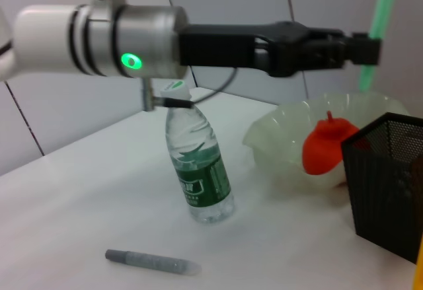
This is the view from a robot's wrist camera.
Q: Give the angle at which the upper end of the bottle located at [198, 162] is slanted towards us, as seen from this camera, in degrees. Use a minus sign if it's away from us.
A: 21
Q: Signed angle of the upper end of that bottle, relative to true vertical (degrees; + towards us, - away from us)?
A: -7
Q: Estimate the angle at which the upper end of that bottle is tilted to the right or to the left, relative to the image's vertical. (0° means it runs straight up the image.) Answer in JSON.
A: {"direction": "left", "degrees": 17}
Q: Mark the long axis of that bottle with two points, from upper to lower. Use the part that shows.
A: [181, 104] and [217, 221]
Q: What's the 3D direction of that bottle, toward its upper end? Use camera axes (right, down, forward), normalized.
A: (-0.27, -0.91, -0.31)
